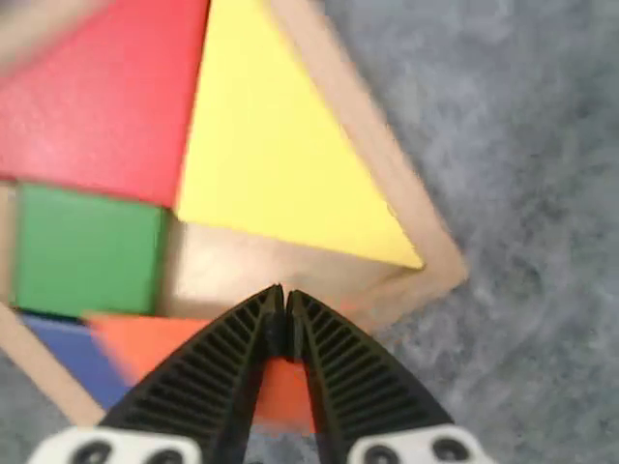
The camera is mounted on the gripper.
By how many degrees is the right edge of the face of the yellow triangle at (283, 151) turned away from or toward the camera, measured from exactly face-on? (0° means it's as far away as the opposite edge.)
away by 1 degree
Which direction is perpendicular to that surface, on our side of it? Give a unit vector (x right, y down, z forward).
x=0.07, y=0.24, z=-0.97
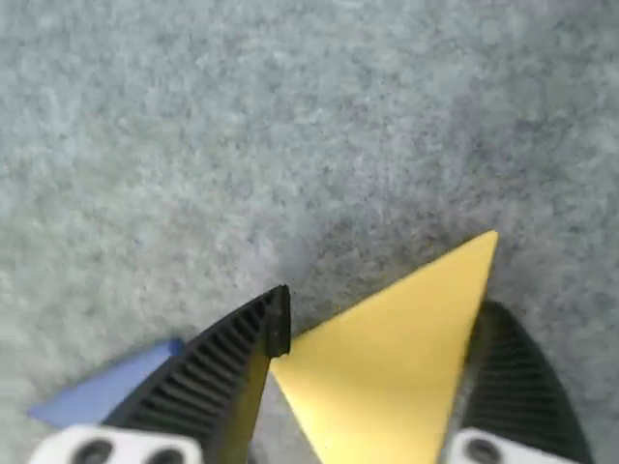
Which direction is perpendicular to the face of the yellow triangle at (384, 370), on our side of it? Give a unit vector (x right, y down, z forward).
x=-0.15, y=0.02, z=-0.99
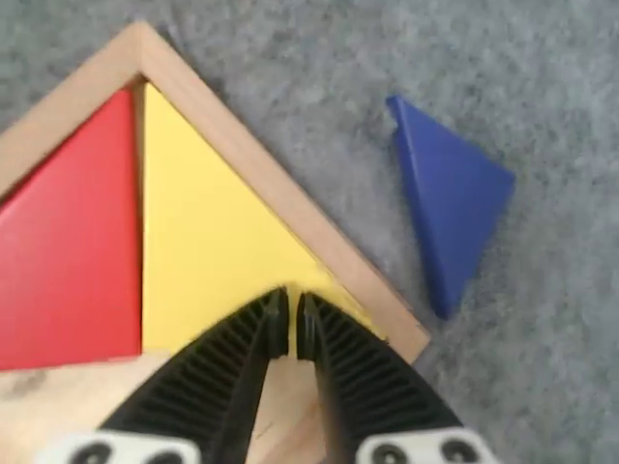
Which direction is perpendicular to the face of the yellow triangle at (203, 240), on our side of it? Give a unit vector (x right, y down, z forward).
x=0.18, y=0.09, z=-0.98
